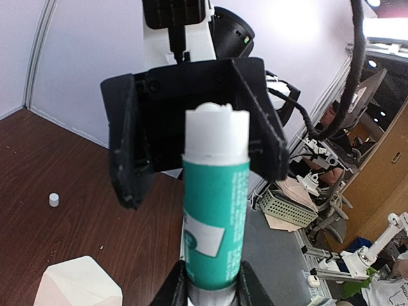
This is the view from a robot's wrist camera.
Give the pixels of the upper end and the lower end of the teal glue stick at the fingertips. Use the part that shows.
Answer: (216, 103) and (212, 293)
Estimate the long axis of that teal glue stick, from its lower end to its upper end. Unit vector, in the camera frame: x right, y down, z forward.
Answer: x=0.01, y=-0.98, z=-0.18
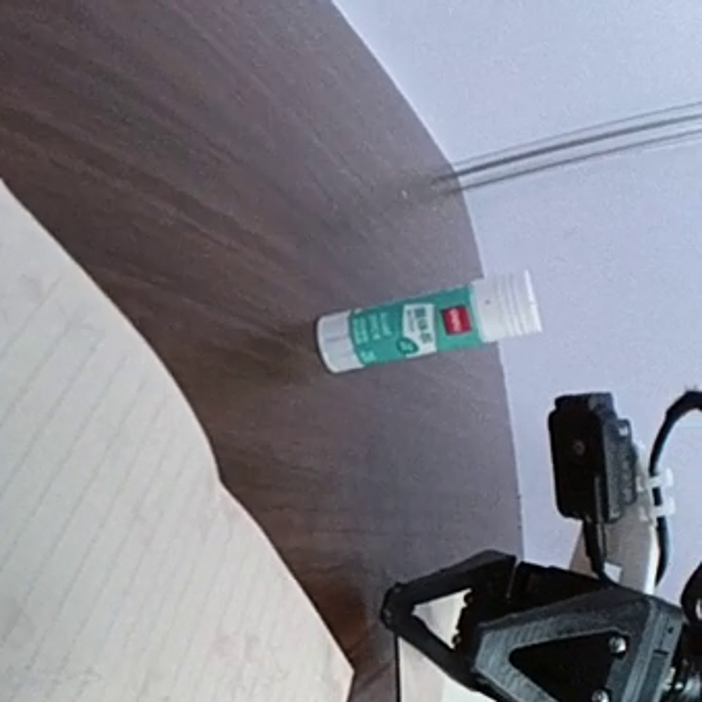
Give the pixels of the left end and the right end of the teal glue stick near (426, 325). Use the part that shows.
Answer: (318, 347) and (536, 305)
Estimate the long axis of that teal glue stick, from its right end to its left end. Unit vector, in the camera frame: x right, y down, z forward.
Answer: x=-0.93, y=0.20, z=0.32
